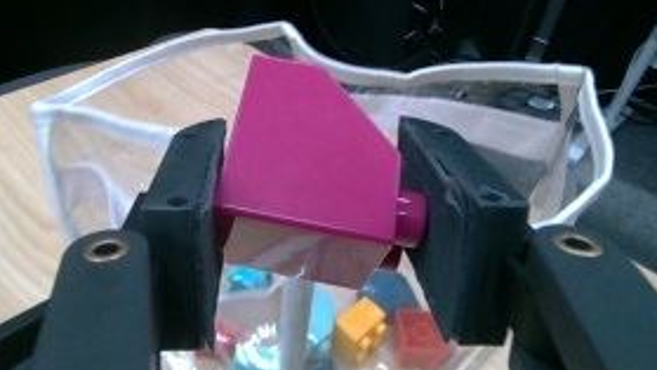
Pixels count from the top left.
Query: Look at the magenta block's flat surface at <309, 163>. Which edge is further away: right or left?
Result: right
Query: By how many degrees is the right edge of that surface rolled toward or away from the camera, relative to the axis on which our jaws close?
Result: away by 6 degrees
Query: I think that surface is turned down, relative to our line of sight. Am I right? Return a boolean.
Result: false
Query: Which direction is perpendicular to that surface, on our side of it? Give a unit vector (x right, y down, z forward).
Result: [0.20, -0.51, -0.84]
